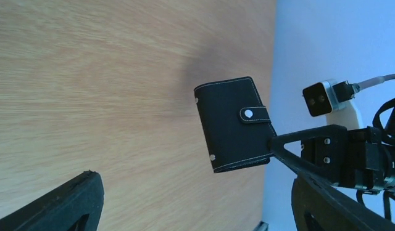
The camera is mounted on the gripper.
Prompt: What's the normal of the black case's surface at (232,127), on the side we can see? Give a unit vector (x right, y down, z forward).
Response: (0.12, -0.35, -0.93)

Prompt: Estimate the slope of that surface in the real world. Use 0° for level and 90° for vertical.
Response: 56 deg.

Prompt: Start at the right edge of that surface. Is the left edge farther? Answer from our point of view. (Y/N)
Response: N

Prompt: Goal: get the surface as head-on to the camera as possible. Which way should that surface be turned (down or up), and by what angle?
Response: Turn it 18 deg down.

